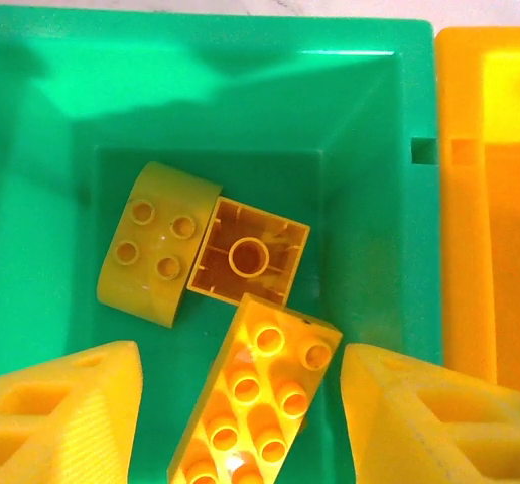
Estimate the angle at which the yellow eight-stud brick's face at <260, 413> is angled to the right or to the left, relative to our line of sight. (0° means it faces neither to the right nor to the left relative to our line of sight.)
to the right by 6°

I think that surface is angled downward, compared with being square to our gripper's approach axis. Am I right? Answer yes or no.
no

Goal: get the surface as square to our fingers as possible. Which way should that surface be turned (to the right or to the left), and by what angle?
turn it to the left by 4°

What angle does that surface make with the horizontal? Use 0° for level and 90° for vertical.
5°

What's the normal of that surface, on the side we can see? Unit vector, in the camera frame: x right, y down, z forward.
(0.10, 0.01, -1.00)

